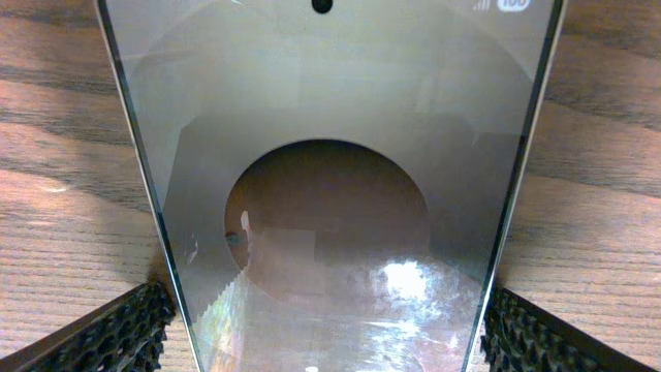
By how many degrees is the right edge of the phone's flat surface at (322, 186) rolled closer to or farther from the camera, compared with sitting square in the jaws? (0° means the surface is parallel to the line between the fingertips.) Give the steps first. Normal (right, down, forward): [-0.06, 0.47, -0.88]
Line between the fingertips: [1.00, 0.01, -0.01]
Result: 3 degrees closer
